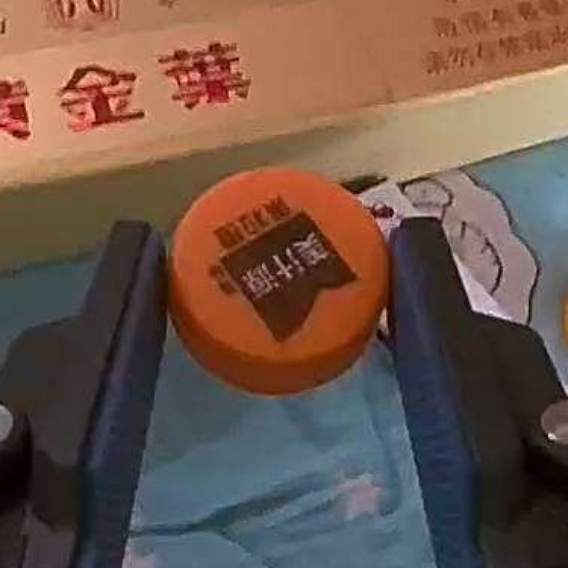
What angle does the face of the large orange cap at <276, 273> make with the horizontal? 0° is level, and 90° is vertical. 9 deg
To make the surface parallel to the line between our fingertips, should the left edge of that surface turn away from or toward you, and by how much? turn it away from me by 5 deg
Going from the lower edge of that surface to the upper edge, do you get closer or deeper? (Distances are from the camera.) deeper
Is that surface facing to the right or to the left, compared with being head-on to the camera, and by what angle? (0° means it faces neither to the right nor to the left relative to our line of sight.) right by 6 deg
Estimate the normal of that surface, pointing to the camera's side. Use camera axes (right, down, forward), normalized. (0.10, -0.36, -0.93)
